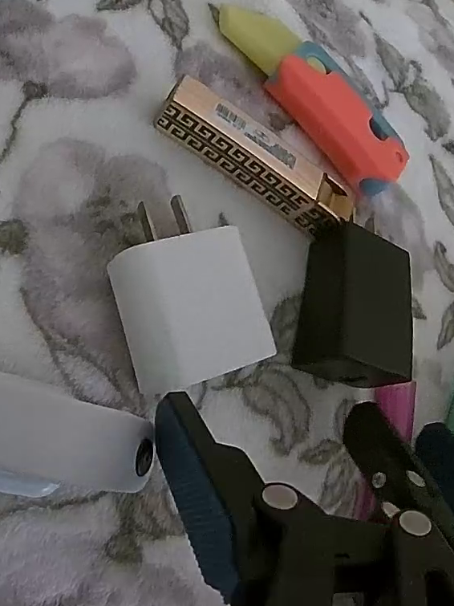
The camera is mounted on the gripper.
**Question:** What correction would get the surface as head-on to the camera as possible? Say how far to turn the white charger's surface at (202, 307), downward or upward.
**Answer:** Turn it downward by 11°.

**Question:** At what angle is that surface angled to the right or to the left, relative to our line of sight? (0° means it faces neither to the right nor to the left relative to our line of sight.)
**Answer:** To the right by 27°.

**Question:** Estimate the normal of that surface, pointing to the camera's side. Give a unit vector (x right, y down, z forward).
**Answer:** [0.48, -0.18, -0.86]

